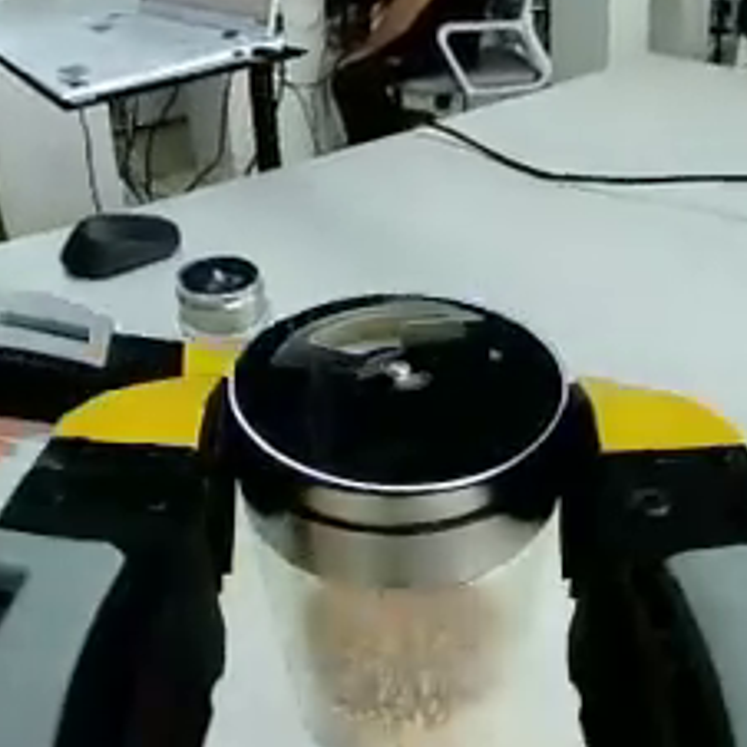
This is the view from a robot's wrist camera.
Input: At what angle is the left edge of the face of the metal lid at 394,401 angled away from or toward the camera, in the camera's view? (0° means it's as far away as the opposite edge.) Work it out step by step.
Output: Normal (right, down, forward): x=-0.03, y=-0.78, z=-0.63
Result: Away by 1°.
